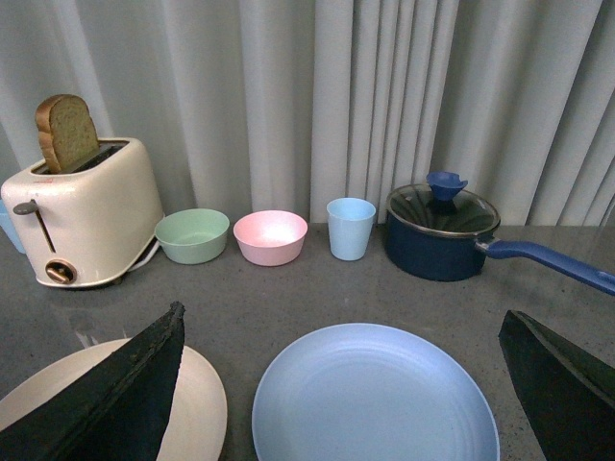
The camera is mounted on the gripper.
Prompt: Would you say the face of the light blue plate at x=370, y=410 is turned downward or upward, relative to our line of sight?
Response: upward

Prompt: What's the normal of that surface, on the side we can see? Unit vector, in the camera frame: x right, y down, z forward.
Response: [0.03, -0.85, -0.52]

